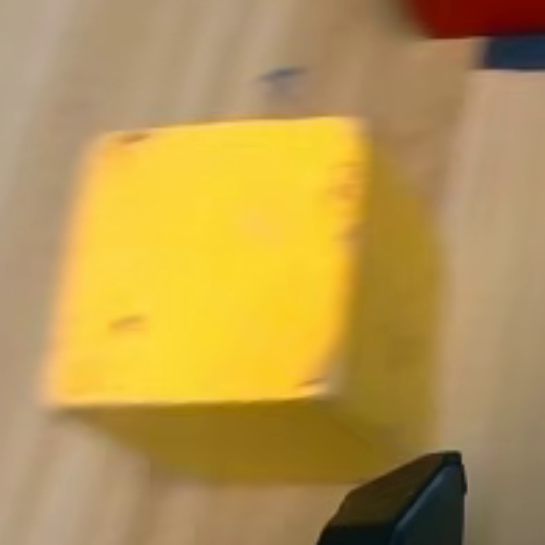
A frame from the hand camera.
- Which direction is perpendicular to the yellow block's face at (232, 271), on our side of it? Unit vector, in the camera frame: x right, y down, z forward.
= x=-0.37, y=-0.41, z=-0.83
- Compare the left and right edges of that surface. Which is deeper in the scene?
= the left edge
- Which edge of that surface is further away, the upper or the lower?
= the upper edge
